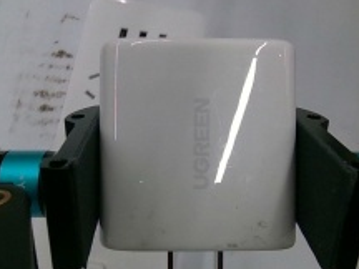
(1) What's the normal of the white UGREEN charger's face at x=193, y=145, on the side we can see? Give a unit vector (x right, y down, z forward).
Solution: x=0.06, y=0.01, z=-1.00
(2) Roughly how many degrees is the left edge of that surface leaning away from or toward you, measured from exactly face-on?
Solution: 5 degrees toward
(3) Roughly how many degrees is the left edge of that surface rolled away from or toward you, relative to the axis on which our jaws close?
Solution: 0 degrees
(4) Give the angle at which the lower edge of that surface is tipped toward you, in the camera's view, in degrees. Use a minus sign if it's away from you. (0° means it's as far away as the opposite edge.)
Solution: -2
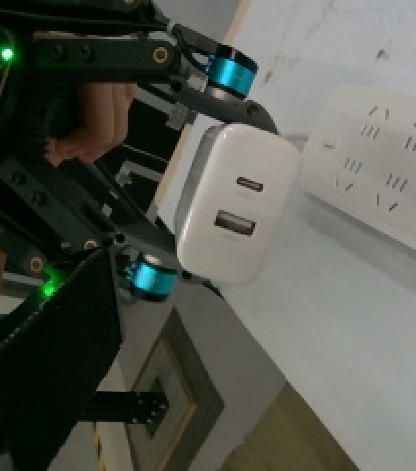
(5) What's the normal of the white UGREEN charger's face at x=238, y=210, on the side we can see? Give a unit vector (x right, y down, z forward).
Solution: x=0.01, y=0.21, z=-0.98
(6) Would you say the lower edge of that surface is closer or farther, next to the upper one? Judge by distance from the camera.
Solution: Farther
